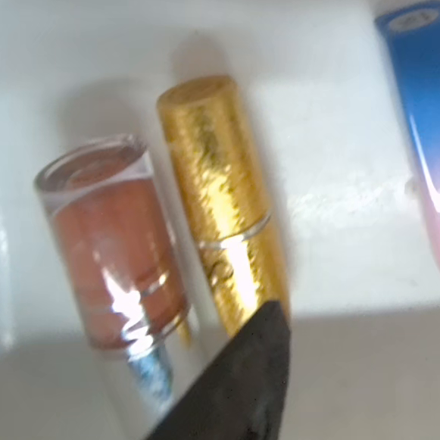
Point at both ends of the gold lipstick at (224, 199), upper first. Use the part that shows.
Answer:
(192, 79) and (259, 326)
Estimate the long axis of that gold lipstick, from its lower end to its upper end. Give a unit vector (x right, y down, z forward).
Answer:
[-0.29, -0.85, -0.44]
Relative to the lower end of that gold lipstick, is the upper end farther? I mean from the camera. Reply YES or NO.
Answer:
NO
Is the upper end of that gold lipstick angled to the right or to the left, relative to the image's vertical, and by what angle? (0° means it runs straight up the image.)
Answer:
To the left by 15 deg.
